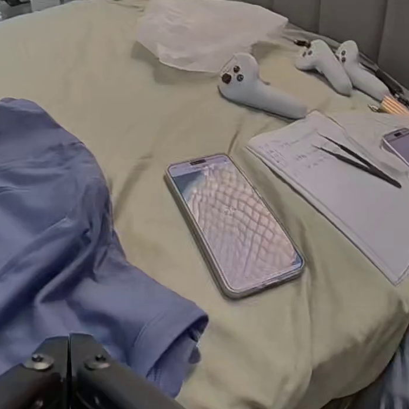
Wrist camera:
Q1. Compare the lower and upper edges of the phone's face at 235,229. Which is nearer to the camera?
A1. lower

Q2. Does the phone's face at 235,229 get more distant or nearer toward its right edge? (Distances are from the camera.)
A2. more distant

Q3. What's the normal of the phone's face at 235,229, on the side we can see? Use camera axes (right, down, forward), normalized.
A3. x=0.10, y=-0.70, z=-0.71

